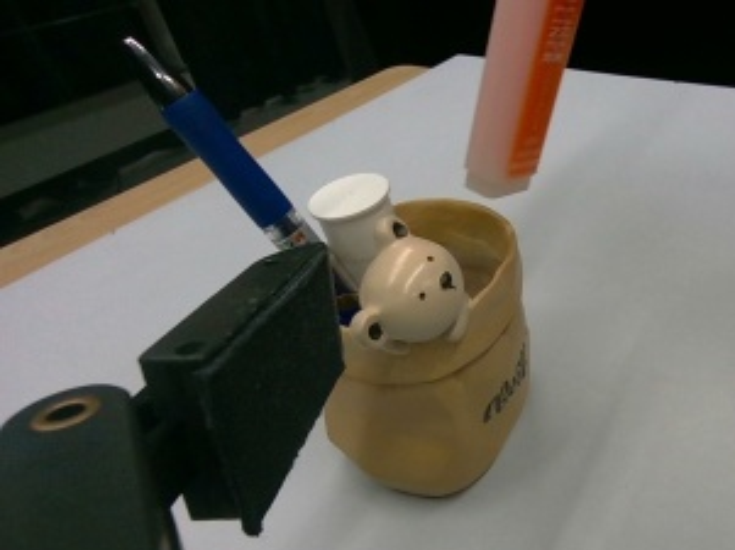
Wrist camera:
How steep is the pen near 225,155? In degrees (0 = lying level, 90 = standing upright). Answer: 69 deg.
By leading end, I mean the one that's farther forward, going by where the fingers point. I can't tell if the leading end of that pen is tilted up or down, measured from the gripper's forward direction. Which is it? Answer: Down.
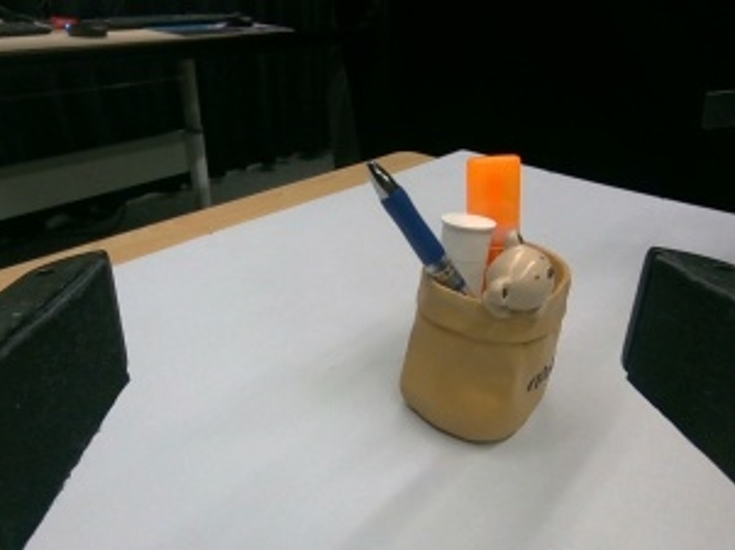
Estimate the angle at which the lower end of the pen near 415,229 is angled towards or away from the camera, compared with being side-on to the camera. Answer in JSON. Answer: {"direction": "away", "degrees": 22}
